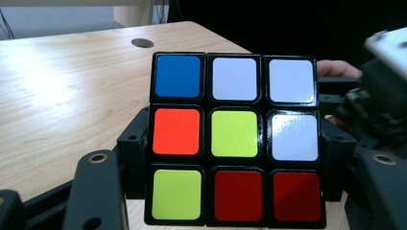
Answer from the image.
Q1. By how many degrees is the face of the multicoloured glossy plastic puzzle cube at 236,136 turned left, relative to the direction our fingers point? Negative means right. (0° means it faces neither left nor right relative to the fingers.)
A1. 3

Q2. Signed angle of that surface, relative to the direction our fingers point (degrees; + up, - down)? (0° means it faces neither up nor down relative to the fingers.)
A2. 28

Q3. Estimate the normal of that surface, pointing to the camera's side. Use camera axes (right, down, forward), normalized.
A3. x=-0.05, y=-0.18, z=-0.98

